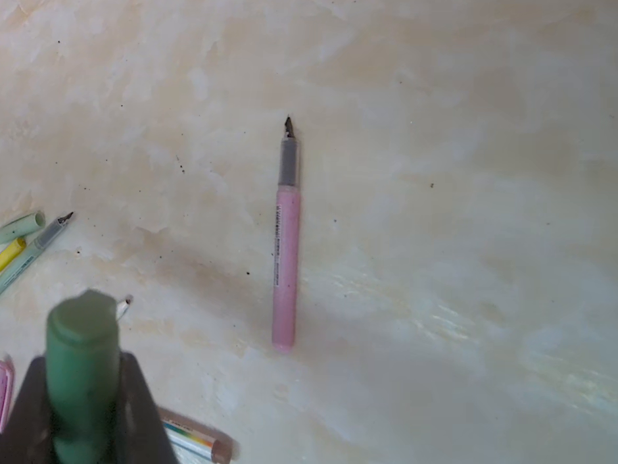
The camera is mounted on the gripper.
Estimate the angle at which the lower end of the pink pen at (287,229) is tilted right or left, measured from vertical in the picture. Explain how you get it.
Ends: lower (283,351); upper (290,116)
Result: 2 degrees left
